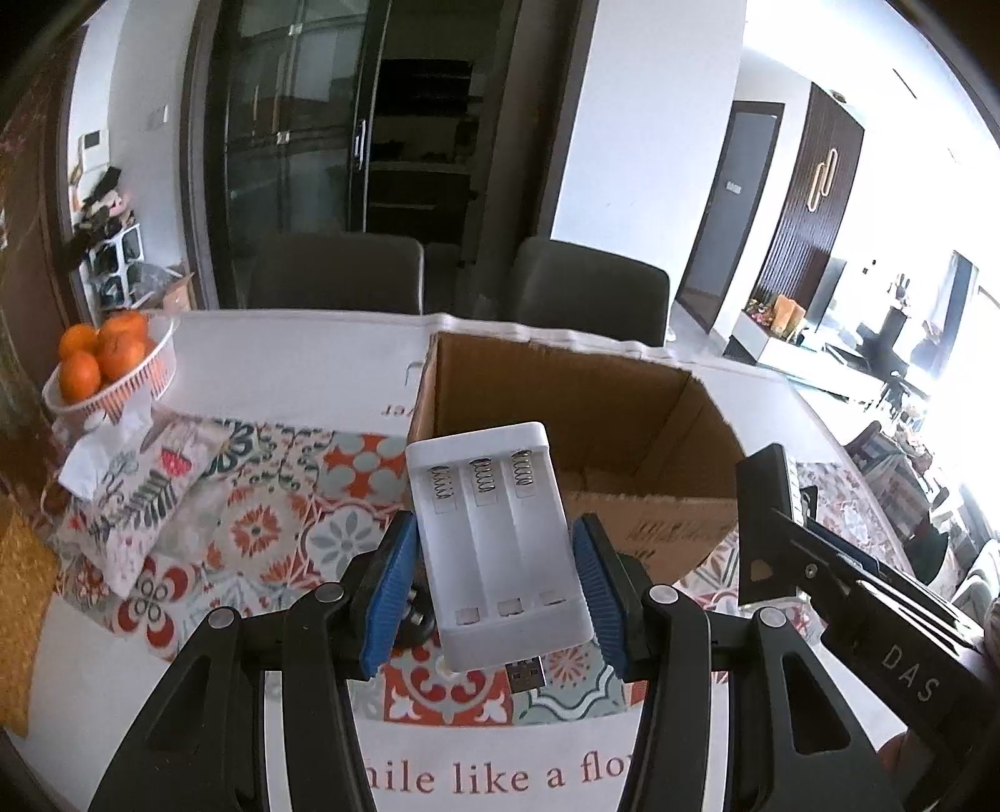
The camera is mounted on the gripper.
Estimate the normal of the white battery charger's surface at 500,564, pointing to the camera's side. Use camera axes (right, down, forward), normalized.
(0.07, -0.42, -0.91)
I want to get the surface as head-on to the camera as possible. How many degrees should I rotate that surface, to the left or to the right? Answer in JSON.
{"turn": "left", "degrees": 4}
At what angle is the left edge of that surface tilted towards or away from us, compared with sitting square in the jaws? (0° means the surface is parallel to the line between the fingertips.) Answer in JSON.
{"direction": "towards", "degrees": 2}
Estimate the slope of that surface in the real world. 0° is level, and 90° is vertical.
26°
